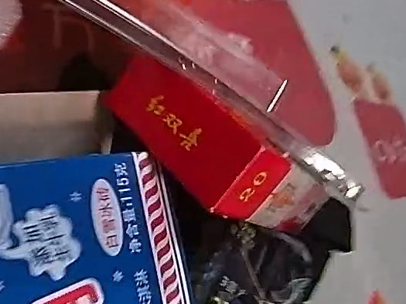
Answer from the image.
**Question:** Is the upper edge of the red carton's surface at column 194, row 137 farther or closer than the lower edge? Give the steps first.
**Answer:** Normal (right, down, forward): x=-0.33, y=-0.13, z=-0.93
Result: farther

